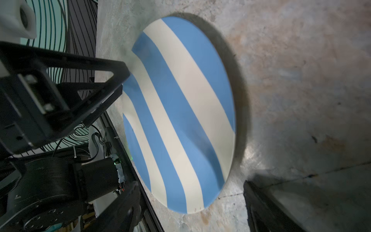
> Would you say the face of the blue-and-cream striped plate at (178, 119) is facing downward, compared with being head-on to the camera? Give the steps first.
Normal (right, down, forward): x=-0.69, y=0.11, z=-0.71
Result: yes
